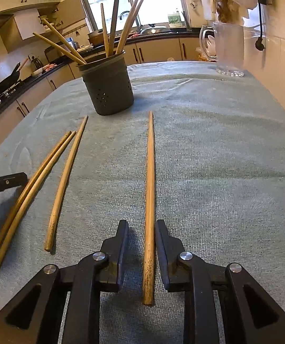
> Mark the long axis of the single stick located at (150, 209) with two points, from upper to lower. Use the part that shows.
(150, 111) and (147, 305)
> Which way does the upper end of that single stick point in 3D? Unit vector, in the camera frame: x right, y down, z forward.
[0.04, -0.77, 0.64]
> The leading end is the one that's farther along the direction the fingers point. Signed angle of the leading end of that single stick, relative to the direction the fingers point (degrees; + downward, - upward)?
-39
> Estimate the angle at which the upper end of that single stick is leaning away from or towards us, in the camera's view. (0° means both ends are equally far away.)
Away from us by 40°
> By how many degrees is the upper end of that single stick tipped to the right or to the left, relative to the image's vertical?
To the right by 1°
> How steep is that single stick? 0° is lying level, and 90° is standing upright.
1°
